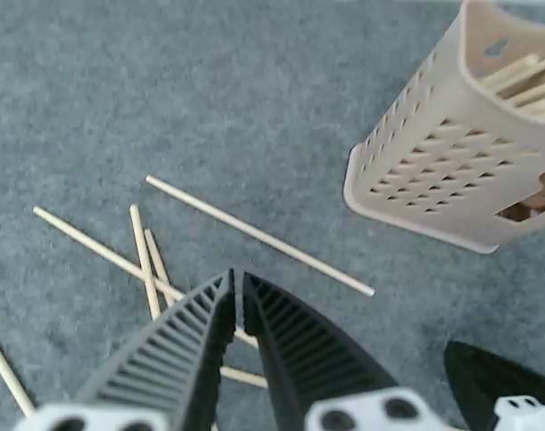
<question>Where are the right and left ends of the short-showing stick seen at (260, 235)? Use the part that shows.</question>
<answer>(374, 293) and (146, 177)</answer>
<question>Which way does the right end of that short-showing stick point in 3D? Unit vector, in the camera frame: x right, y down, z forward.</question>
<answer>(0.89, 0.45, 0.00)</answer>
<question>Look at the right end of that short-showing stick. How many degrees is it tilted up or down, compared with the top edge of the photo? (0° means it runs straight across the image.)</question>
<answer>Down by 27 degrees.</answer>
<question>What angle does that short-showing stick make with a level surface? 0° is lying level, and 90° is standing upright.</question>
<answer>1 degree.</answer>
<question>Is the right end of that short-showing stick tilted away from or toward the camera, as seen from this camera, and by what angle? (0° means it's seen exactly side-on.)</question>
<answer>0 degrees.</answer>
